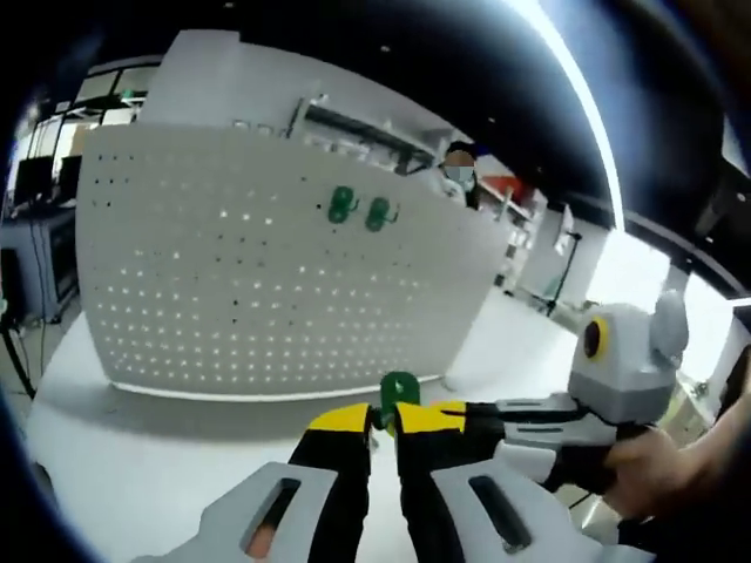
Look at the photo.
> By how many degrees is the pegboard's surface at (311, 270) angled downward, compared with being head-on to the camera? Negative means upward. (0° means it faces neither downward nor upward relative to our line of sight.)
23
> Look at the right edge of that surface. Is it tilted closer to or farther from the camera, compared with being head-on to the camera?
farther from the camera
